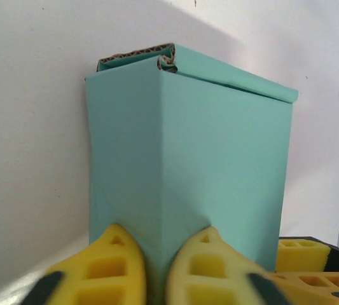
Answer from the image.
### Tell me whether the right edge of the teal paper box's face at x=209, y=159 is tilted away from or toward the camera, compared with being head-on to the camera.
away

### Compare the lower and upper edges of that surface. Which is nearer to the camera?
upper

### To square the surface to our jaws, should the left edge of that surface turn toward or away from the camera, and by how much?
turn it 45° away from the camera

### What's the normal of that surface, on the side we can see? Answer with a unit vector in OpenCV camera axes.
[0.74, 0.11, -0.66]

